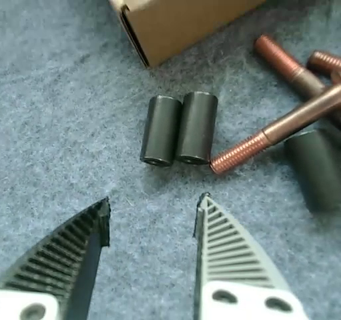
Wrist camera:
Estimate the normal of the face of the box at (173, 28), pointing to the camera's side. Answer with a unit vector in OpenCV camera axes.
x=0.42, y=0.88, z=-0.23
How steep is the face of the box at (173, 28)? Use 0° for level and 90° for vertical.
89°
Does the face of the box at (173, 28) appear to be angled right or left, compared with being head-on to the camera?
right
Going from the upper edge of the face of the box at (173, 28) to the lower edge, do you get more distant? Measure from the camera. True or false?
true
